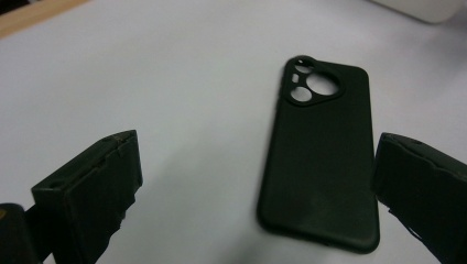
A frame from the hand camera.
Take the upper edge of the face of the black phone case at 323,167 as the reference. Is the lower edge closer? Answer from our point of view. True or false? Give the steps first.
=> Normal (right, down, forward): (-0.01, -0.54, -0.84)
Result: True
